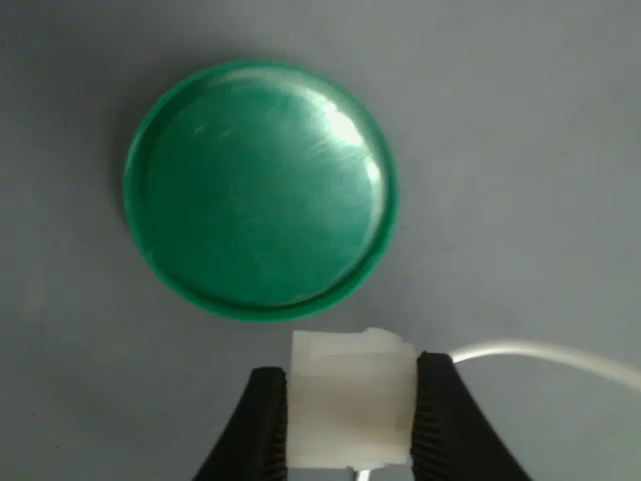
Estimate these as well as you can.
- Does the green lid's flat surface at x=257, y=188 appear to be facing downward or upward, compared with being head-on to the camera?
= Downward.
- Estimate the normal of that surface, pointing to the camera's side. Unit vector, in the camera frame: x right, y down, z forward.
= [0.05, 0.36, -0.93]
